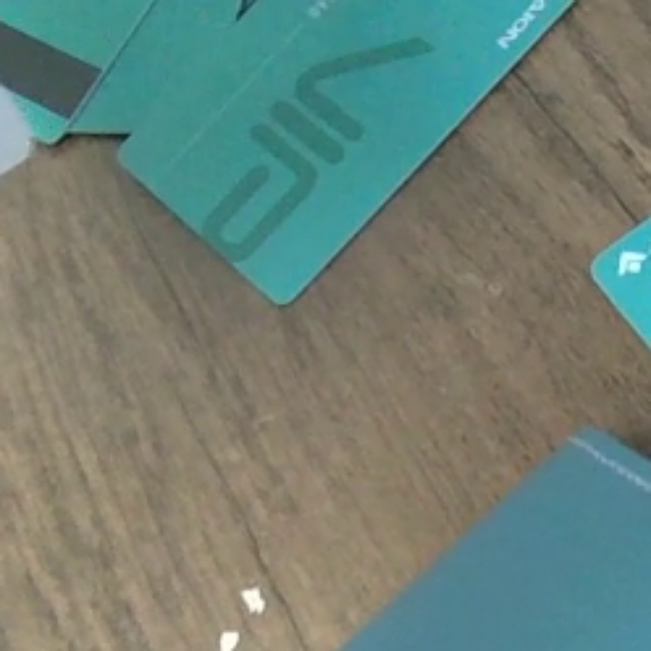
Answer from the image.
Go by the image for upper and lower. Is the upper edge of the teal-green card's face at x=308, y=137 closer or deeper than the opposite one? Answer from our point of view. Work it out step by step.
Normal (right, down, forward): [-0.39, -0.45, -0.80]
Result: Deeper.
